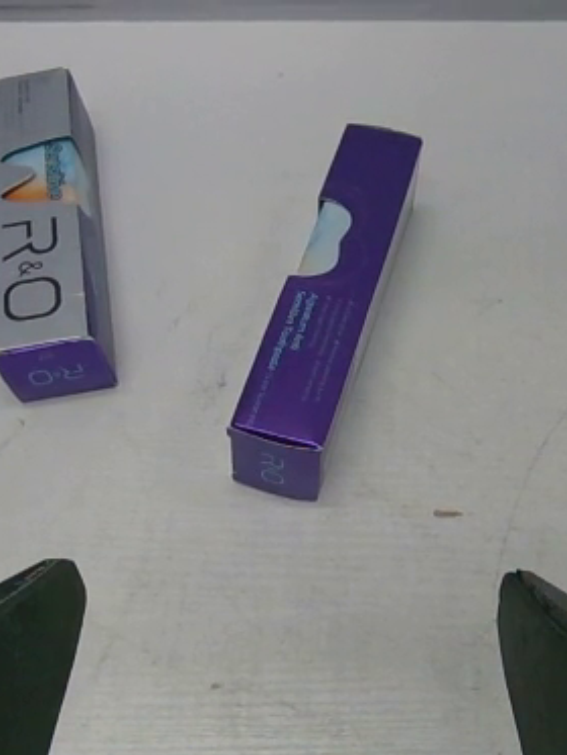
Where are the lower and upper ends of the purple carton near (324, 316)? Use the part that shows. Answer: (258, 488) and (395, 129)
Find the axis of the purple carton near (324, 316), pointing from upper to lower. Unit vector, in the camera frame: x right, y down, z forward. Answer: [-0.31, 0.79, -0.53]
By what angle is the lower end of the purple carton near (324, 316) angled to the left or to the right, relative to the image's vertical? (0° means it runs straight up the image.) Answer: To the left by 21°.
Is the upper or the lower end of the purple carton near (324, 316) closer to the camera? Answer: The lower end.
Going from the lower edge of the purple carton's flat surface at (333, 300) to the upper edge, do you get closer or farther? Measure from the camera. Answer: Farther.
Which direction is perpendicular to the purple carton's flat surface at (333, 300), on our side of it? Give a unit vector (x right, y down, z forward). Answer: [-0.01, -0.56, -0.83]
